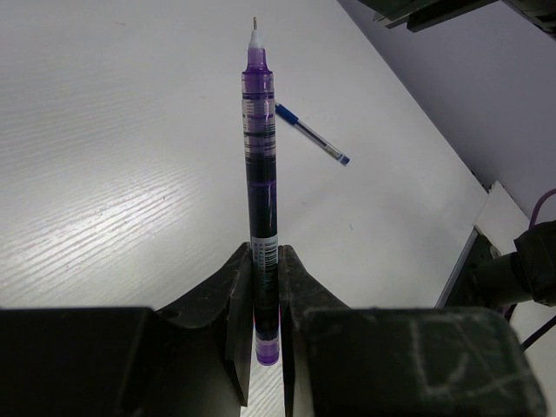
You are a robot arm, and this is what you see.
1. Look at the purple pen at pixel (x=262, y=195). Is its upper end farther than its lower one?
No
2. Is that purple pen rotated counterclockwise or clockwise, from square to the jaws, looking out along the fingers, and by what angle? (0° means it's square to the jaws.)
0 degrees
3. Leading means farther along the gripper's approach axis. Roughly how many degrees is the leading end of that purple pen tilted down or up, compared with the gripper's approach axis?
61 degrees up
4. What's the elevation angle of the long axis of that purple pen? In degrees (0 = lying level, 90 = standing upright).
42 degrees
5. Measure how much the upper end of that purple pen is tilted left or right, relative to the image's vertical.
2 degrees left
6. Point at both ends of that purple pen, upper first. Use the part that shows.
(x=256, y=18) and (x=268, y=364)
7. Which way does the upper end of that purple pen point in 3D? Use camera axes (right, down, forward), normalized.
[-0.01, -0.93, -0.37]
